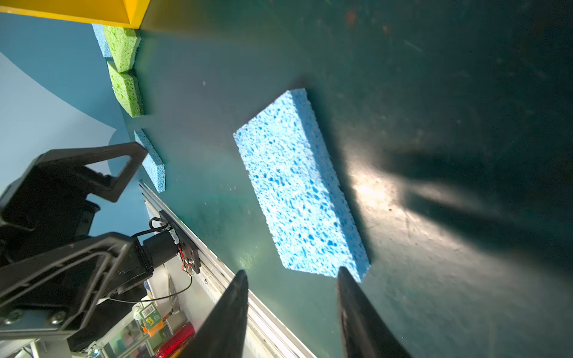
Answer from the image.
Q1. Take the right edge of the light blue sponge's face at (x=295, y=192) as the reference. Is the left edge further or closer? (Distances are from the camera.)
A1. Further.

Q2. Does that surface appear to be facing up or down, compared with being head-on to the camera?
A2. Down.

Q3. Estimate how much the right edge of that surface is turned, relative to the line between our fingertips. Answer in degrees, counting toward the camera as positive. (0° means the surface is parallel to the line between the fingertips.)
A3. 43

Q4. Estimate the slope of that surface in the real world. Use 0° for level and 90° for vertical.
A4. 1°.

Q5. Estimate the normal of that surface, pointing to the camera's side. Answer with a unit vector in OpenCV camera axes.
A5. (-0.68, 0.33, -0.65)

